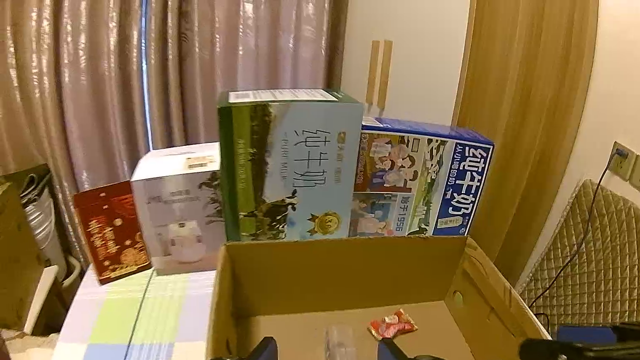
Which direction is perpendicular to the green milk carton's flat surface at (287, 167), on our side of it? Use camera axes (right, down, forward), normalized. (0.26, 0.42, -0.87)
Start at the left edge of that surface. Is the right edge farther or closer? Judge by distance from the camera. Farther
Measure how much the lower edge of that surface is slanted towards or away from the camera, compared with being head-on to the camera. 23° away
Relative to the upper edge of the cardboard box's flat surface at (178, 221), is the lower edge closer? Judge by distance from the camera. No
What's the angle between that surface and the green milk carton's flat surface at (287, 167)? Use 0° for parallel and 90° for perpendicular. 1°
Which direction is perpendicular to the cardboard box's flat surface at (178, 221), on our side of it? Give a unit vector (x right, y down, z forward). (0.24, 0.41, -0.88)
